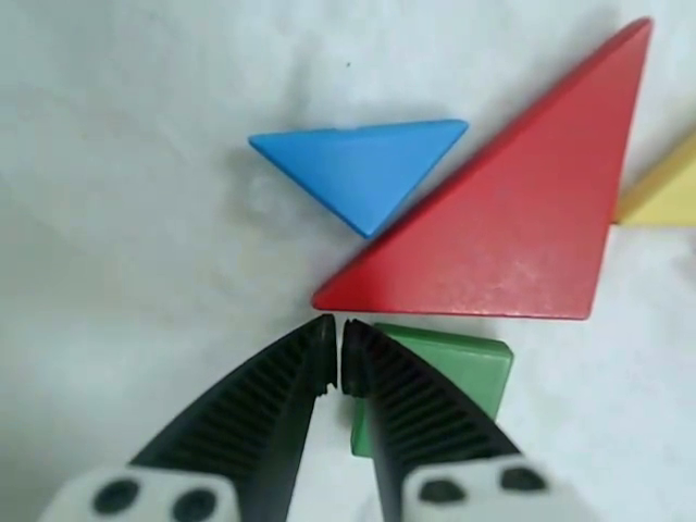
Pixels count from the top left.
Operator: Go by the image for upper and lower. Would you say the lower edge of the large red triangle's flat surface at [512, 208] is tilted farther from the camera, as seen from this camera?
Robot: Yes
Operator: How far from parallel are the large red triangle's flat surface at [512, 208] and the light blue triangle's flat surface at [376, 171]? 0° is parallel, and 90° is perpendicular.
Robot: 7 degrees
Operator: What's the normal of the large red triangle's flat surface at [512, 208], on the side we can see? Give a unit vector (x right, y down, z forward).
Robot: x=0.04, y=0.29, z=-0.96
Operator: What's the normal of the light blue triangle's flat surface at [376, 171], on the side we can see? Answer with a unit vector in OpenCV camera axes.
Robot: x=0.15, y=0.33, z=-0.93
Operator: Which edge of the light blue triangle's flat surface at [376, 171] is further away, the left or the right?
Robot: The right edge
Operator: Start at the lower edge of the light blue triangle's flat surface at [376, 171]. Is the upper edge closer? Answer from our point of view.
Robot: Yes
